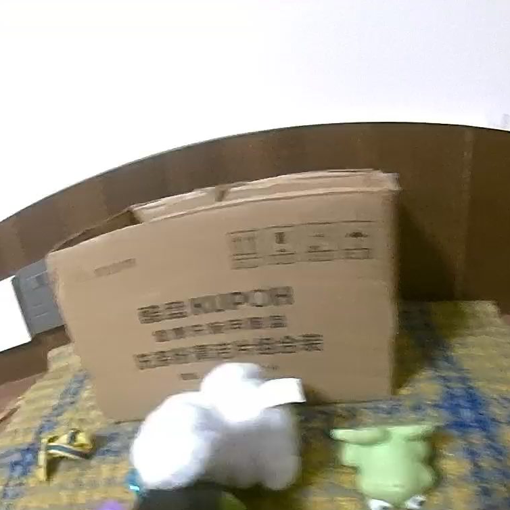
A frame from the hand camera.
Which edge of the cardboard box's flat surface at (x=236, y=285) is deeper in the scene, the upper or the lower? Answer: The lower edge.
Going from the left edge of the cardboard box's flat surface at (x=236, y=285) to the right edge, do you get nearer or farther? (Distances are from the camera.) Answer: Nearer.
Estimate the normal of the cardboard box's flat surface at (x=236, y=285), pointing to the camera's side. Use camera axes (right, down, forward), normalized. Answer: (-0.19, 0.29, -0.94)
